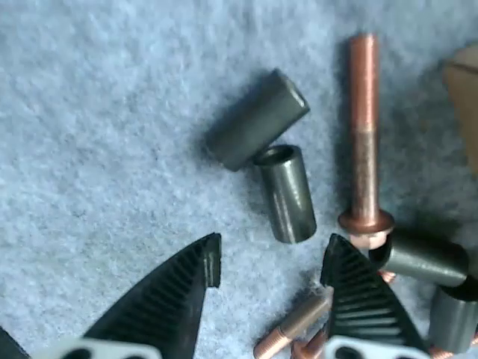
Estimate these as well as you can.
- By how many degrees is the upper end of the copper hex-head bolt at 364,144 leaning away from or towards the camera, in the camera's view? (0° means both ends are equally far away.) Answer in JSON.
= {"direction": "towards", "degrees": 22}
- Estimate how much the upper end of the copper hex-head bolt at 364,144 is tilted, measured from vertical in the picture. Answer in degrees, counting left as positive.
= -1
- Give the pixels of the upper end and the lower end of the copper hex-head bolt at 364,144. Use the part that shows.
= 365,34 and 363,247
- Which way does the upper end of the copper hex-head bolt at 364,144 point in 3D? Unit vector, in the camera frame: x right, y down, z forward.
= (-0.15, -0.90, -0.41)
